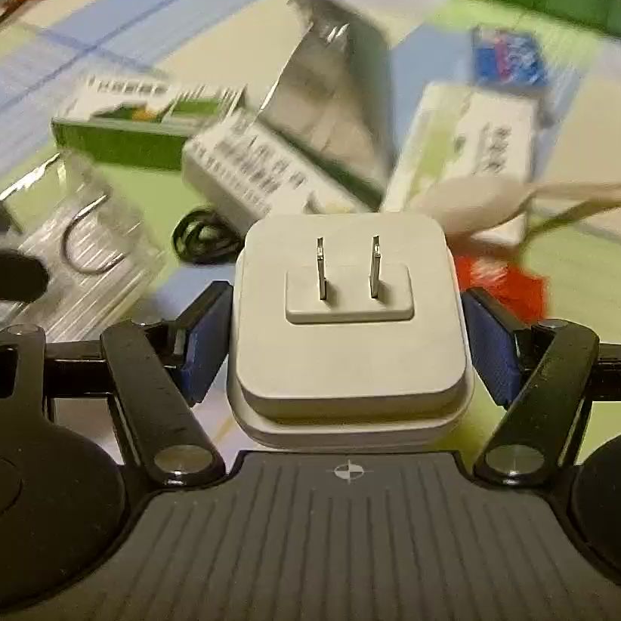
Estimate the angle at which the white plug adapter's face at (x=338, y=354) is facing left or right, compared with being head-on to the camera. 0°
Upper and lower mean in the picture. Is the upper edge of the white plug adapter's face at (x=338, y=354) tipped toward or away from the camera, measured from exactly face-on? away
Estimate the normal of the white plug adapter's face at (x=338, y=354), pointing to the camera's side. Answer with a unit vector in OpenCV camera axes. x=-0.04, y=-0.53, z=-0.85
